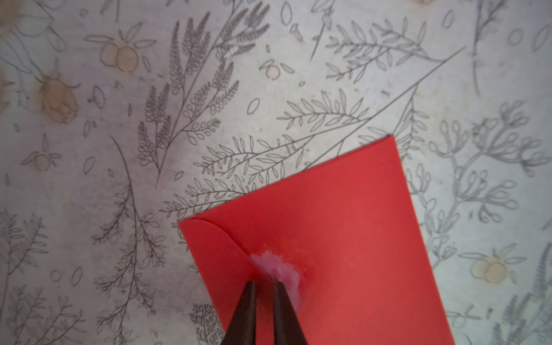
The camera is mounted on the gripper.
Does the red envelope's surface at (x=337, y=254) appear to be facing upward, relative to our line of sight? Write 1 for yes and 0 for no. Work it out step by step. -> Normal (right, down, forward): [0.02, 0.09, -1.00]
Result: 0
